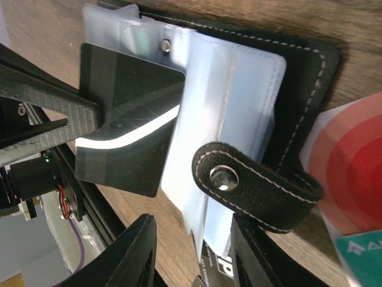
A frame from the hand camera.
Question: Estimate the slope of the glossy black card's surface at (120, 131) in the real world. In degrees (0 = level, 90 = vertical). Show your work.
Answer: Normal (right, down, forward): (-0.17, 0.39, -0.90)
Up: (-0.73, 0.25, -0.64)
Result: 37 deg

